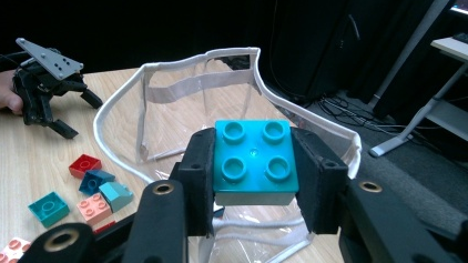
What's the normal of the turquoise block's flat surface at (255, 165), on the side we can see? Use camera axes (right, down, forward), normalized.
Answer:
(-0.04, -0.54, -0.84)
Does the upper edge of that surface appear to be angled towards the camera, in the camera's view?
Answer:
nope
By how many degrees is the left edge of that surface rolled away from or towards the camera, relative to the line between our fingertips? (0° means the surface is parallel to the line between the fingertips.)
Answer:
3 deg away from the camera
